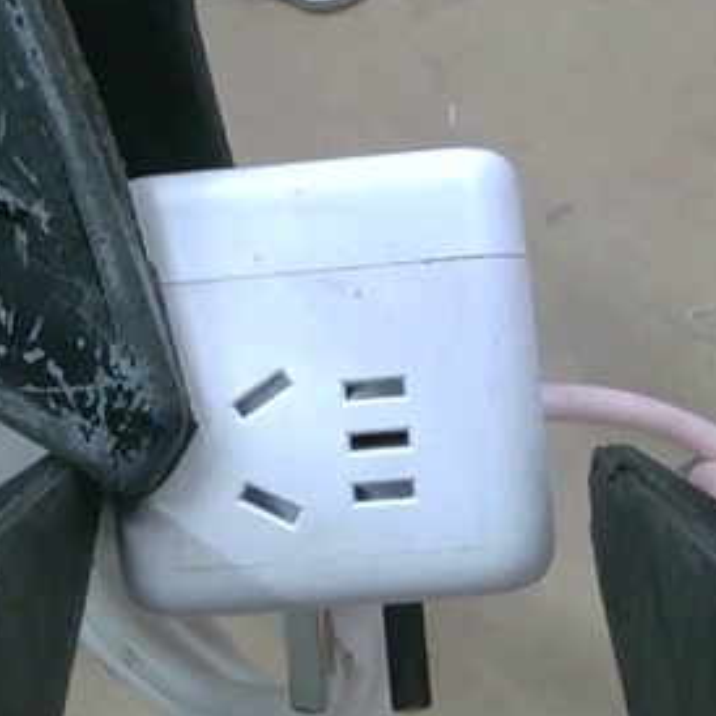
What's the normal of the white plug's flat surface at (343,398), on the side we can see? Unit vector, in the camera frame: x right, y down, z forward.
[0.03, 0.03, -1.00]
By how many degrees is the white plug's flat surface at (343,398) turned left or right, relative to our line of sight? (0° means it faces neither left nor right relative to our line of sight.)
1° right
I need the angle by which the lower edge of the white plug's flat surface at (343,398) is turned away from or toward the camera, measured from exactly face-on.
4° away
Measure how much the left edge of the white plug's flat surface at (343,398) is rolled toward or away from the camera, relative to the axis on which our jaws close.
1° toward
